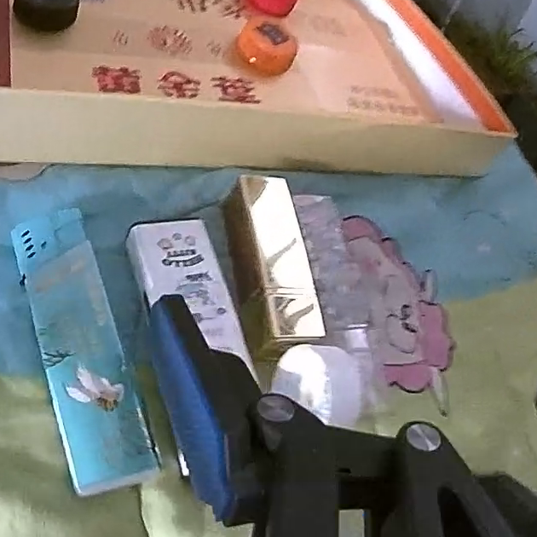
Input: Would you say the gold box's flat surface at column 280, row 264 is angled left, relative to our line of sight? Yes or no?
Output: no
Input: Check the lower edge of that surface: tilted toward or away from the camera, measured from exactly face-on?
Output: toward
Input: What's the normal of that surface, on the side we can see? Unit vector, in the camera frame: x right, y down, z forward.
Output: x=0.34, y=-0.50, z=-0.79
